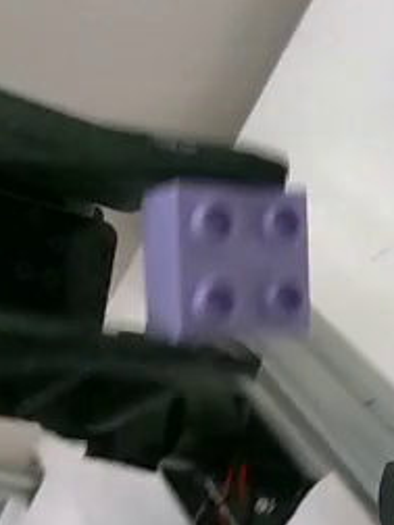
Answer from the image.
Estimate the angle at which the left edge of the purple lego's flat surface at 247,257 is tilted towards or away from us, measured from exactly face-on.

14° towards

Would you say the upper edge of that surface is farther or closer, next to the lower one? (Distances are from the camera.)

farther

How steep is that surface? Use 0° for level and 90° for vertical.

68°

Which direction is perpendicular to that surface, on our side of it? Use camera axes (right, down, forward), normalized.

[0.17, -0.13, -0.98]

